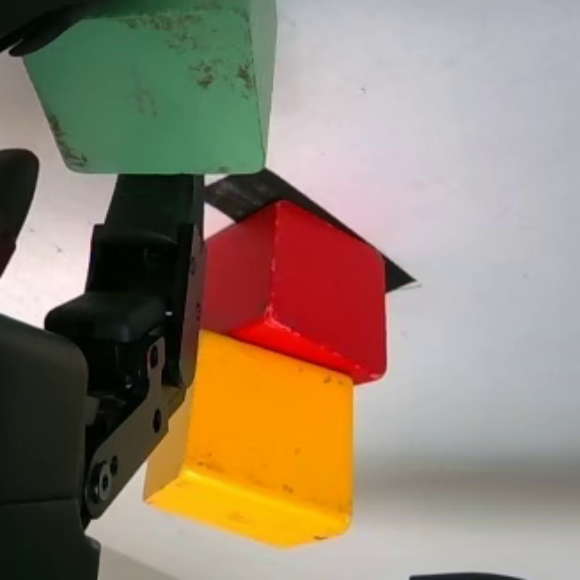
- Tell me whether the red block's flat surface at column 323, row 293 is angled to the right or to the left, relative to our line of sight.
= Right.
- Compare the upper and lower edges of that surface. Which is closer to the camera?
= Lower.
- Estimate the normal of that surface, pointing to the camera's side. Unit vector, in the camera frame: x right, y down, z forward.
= (0.66, -0.35, -0.67)
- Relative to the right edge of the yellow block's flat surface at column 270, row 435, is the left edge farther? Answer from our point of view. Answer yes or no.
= No.
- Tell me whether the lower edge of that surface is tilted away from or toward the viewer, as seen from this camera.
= Toward.
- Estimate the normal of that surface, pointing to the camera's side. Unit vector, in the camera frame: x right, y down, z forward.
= (0.42, -0.44, -0.80)
